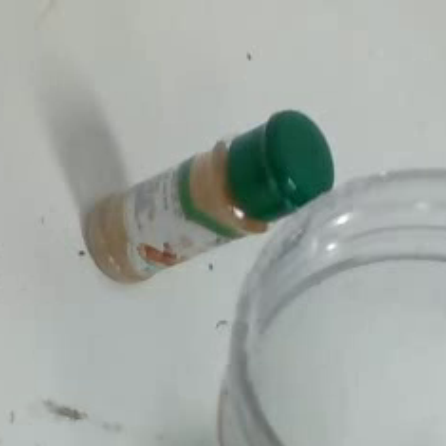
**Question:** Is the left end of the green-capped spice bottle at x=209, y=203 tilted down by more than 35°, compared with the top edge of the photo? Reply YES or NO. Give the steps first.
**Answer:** Ends: left x=92, y=256; right x=329, y=148
Result: NO

